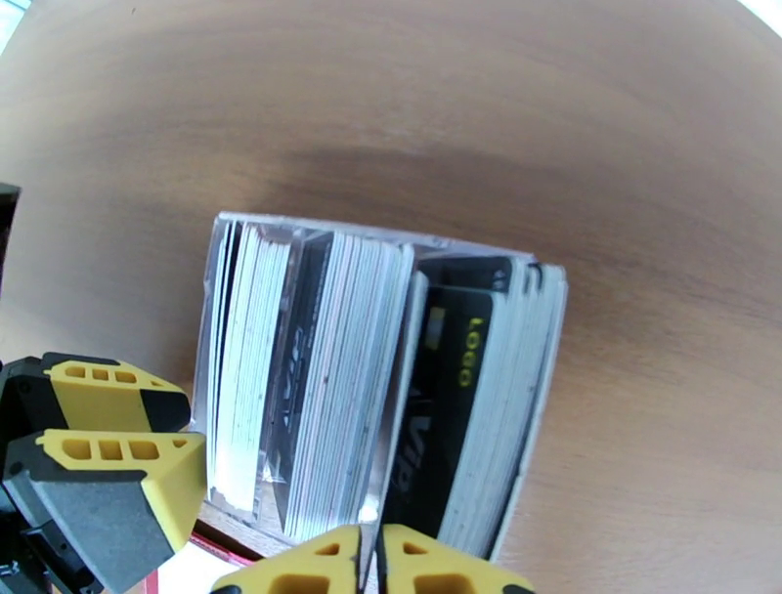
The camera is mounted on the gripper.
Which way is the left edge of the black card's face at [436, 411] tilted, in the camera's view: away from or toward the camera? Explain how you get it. Normal (right, down, forward): (-0.80, -0.15, -0.58)
Result: Away.
